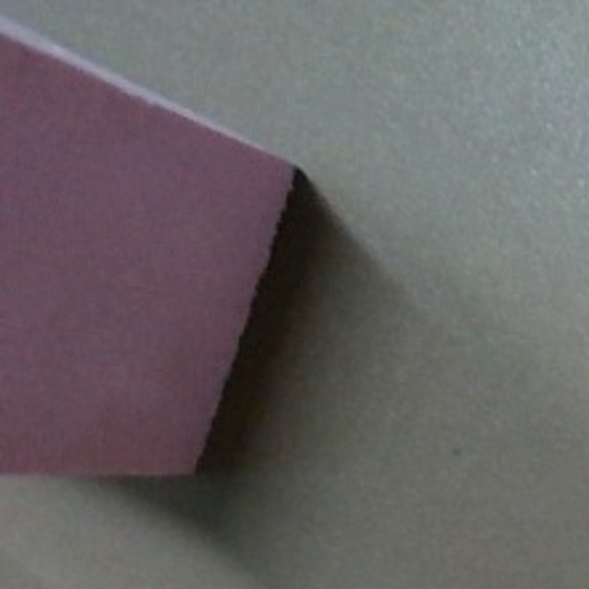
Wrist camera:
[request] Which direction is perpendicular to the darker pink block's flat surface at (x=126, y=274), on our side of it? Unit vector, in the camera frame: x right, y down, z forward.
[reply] x=0.75, y=0.36, z=-0.56
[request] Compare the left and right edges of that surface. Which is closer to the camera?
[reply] left
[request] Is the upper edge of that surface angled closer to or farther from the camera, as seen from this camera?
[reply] closer
